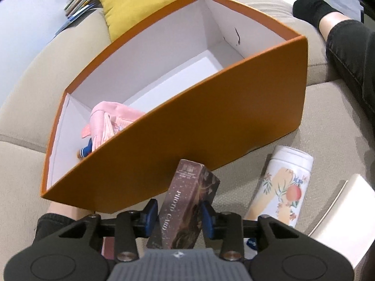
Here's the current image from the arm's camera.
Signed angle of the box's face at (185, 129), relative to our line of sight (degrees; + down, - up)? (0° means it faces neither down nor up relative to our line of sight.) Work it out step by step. Normal (right, down, forward): x=0.25, y=0.78, z=-0.57
Result: 50
